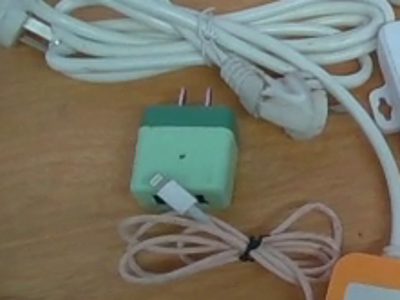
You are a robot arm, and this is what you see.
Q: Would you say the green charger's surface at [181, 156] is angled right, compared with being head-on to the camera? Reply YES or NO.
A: NO
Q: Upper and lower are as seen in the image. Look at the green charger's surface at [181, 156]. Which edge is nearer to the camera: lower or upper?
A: the lower edge
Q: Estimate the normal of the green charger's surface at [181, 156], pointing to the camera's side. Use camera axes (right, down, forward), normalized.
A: x=-0.17, y=-0.43, z=-0.89
